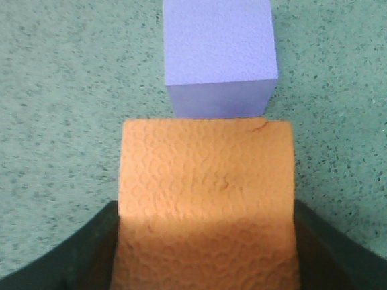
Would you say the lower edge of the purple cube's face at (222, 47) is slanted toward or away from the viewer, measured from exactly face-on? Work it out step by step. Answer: Normal (right, down, forward): [-0.07, -0.26, -0.96]
Result: toward the viewer
